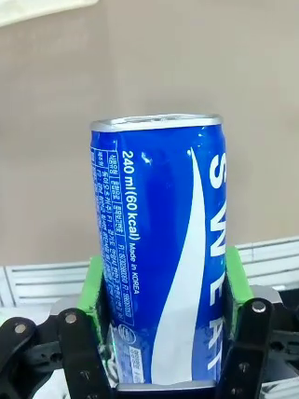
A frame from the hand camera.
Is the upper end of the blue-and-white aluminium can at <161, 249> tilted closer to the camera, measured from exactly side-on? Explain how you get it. Ends: upper <148, 115>; lower <174, 384>
Axis, lower to upper (right, down, forward): x=-0.10, y=-0.97, z=-0.24
Result: Yes.
